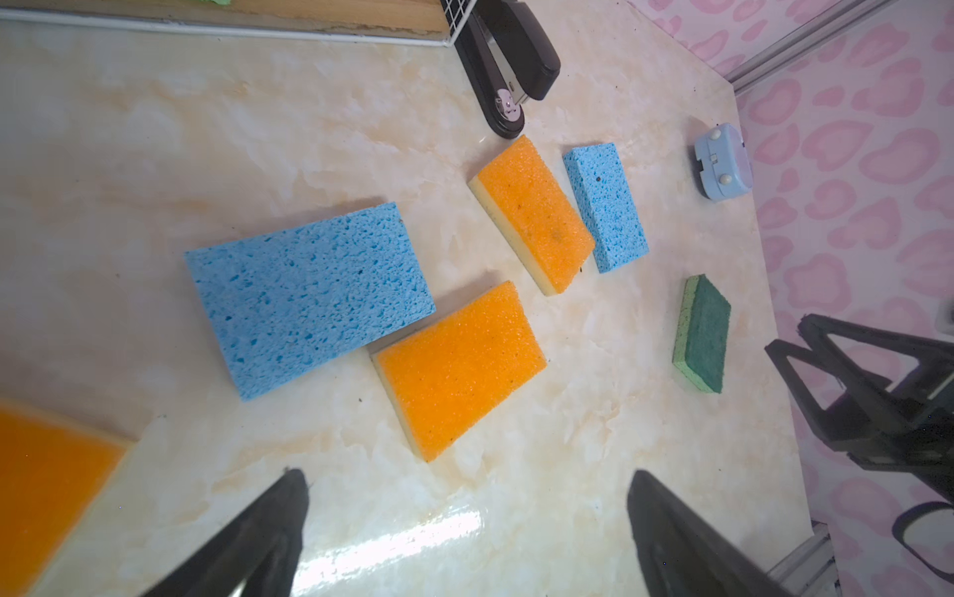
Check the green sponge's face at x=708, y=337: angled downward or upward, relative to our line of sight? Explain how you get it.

Normal (right, down, forward): x=0.49, y=-0.18, z=-0.85
Result: Upward

